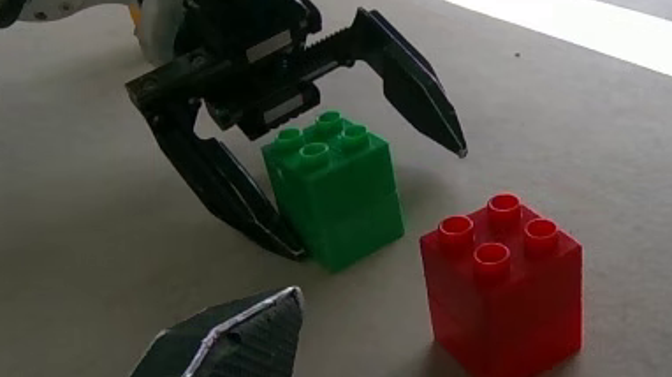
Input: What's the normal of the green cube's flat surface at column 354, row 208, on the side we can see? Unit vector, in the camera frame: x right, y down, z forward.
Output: [0.44, 0.34, -0.83]
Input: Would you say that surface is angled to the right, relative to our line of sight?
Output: yes
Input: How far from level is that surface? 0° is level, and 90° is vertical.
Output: 86°
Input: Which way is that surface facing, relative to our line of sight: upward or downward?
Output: down
